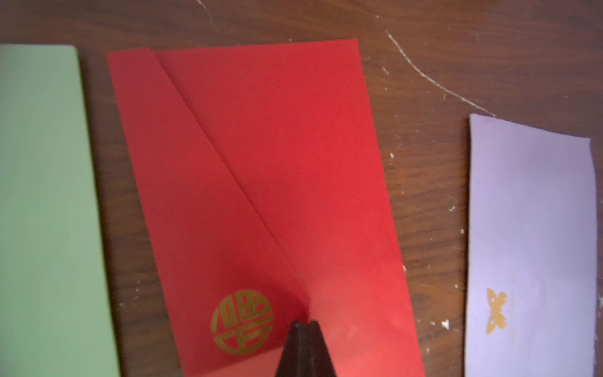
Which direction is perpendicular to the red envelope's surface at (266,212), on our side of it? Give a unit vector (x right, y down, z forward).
[0.24, -0.12, -0.96]
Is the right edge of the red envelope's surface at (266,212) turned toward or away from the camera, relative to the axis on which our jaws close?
Away
